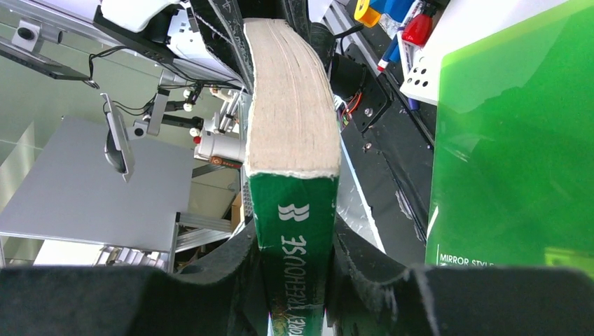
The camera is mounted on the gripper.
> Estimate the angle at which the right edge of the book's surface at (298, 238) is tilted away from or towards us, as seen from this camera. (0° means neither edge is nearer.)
towards us by 1°
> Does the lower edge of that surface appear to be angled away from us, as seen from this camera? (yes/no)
yes
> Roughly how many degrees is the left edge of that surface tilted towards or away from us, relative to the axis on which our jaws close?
0°
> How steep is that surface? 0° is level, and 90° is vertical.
76°
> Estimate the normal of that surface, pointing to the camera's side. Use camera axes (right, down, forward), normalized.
x=-0.02, y=0.63, z=-0.78
